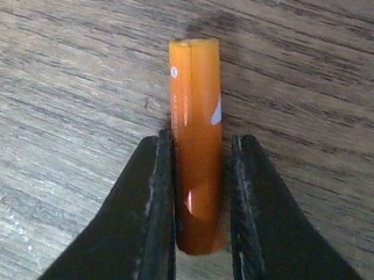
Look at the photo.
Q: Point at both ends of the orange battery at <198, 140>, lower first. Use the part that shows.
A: <202, 254> and <194, 39>
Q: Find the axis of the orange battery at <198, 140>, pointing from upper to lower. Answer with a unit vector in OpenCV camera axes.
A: x=0.04, y=0.94, z=0.32
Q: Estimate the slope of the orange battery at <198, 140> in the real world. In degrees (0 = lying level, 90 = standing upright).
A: 2°.
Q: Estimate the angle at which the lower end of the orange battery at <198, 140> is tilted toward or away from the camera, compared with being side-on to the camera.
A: Away by 20°.
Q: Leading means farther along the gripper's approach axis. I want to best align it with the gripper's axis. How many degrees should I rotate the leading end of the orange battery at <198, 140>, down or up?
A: Turn it down by 67°.
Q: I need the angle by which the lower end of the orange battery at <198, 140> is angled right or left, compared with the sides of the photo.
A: Right by 2°.
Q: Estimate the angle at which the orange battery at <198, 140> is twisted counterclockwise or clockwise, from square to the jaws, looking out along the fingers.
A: Counterclockwise by 2°.
